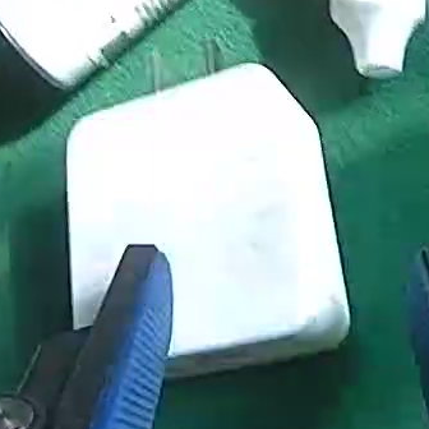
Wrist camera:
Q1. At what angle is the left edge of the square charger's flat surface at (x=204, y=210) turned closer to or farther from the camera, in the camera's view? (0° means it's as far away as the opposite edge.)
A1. 22 degrees farther from the camera

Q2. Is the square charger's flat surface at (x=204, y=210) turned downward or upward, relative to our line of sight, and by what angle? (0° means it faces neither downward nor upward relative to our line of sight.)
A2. 19 degrees upward

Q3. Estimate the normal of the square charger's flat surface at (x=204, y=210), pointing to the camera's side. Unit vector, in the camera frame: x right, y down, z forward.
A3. [-0.35, -0.29, -0.89]

